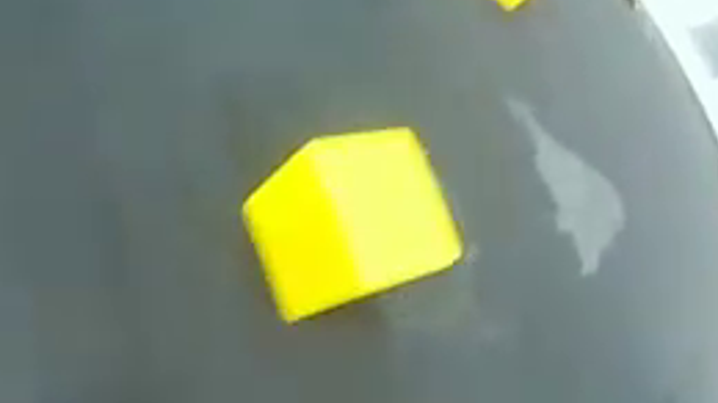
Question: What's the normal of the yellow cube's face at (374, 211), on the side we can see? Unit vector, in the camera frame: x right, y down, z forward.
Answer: [0.54, -0.31, -0.78]

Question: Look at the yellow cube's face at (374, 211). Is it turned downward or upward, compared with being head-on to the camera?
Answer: upward

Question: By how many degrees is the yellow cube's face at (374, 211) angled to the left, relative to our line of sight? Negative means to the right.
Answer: -36

